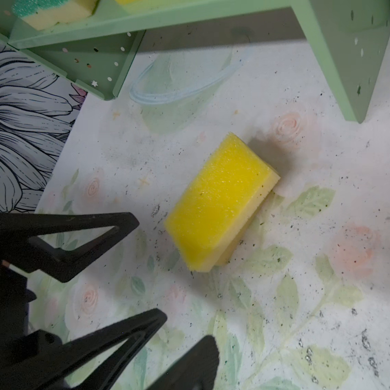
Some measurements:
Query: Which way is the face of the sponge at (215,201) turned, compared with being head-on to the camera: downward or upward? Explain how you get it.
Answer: Normal (right, down, forward): (-0.74, -0.27, -0.61)
Result: Up.
